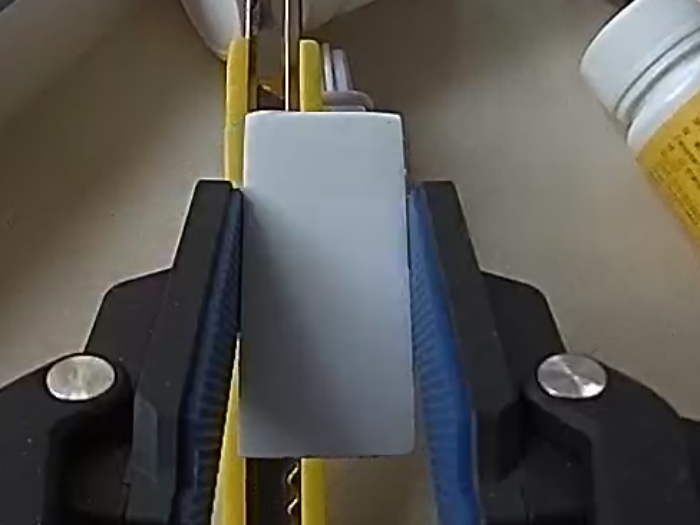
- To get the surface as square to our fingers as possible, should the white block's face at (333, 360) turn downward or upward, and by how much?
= turn it 36 deg down
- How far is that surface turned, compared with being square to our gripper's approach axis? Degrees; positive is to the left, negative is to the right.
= -4
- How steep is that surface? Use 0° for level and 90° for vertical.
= 20 deg
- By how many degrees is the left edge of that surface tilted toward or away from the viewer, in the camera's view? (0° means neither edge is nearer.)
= 4 deg toward
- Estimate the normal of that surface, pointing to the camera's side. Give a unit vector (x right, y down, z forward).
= [0.10, -0.06, -0.99]
